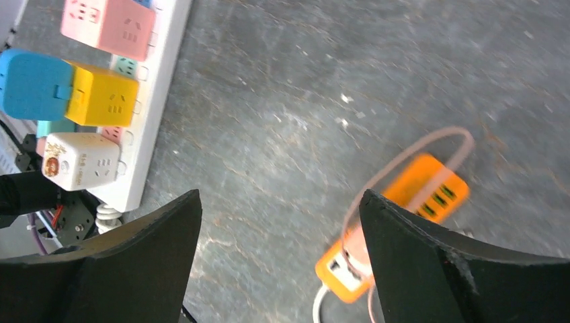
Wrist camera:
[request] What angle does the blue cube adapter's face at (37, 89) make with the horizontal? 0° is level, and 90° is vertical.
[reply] 83°.
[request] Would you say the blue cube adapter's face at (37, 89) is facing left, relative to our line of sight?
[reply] No.
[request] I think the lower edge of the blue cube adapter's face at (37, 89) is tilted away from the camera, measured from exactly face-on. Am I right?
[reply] Yes.
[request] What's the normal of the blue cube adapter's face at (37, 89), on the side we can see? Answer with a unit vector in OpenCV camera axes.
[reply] x=0.82, y=0.41, z=-0.40
